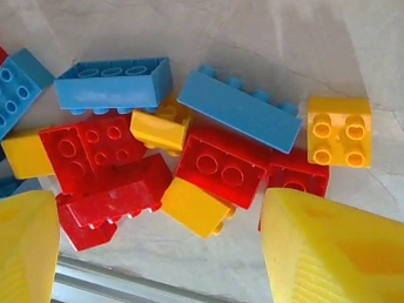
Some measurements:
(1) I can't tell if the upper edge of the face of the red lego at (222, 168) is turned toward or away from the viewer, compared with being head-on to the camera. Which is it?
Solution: toward the viewer
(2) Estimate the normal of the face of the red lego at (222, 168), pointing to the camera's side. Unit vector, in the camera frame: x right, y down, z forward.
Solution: (-0.25, 0.45, -0.86)
